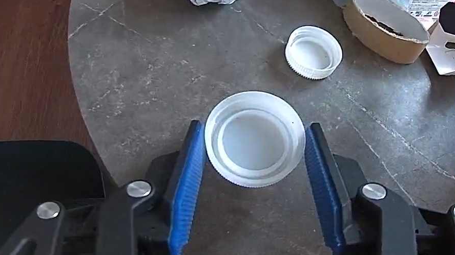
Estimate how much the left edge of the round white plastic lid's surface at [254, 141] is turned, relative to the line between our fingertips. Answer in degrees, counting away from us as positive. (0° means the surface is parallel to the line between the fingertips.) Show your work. Normal (right, down, forward): [-0.03, -0.25, -0.97]
Line between the fingertips: [1.00, 0.01, -0.07]
Result: -2
